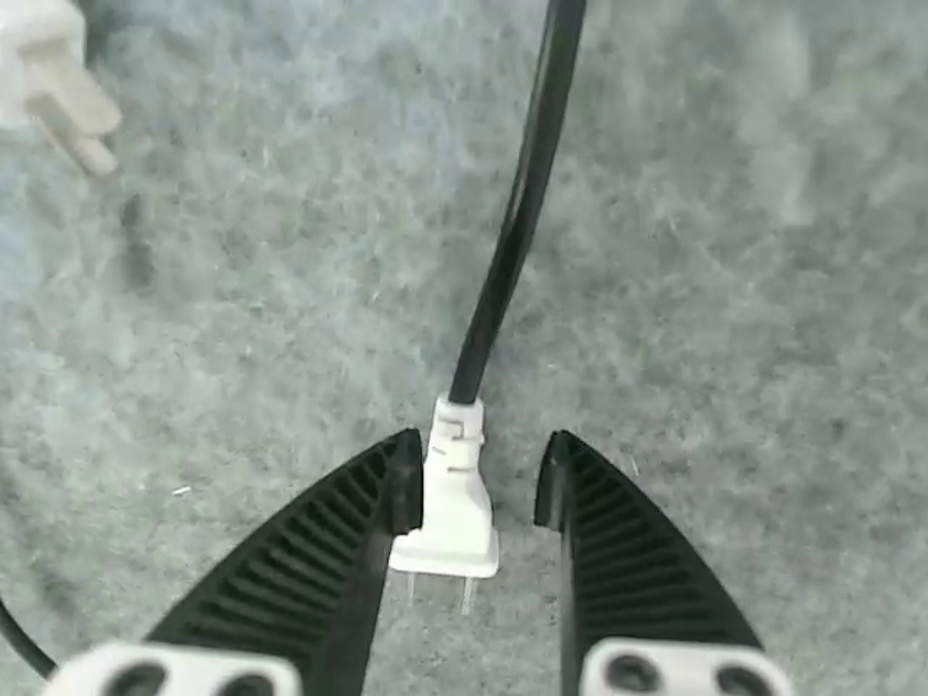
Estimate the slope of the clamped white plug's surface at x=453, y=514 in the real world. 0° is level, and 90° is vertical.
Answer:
10°.
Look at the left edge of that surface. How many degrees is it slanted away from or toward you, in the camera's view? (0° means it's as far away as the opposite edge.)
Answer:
1° toward me.
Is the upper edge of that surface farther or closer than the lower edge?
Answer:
Closer.
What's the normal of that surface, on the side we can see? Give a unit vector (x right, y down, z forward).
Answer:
[0.03, 0.25, -0.97]
